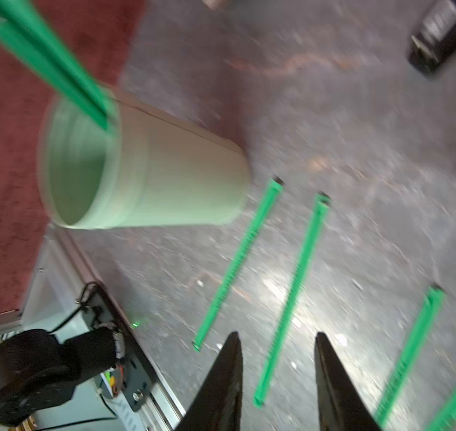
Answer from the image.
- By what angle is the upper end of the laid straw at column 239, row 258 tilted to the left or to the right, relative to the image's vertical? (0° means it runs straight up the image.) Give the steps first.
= Ends: upper column 277, row 180; lower column 193, row 349
Result: to the right by 26°
